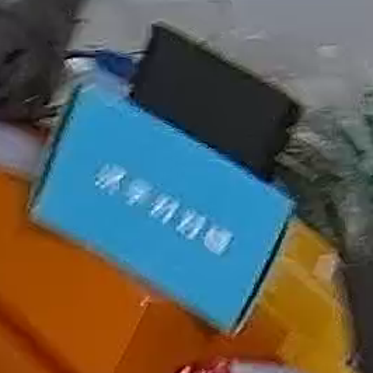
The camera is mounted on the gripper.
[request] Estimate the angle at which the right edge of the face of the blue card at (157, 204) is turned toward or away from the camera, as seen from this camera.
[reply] 0 degrees.
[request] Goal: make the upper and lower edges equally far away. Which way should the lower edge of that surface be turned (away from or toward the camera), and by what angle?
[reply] Turn it 5 degrees toward the camera.
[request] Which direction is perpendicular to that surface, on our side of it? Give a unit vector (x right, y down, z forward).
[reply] x=0.03, y=0.07, z=-1.00
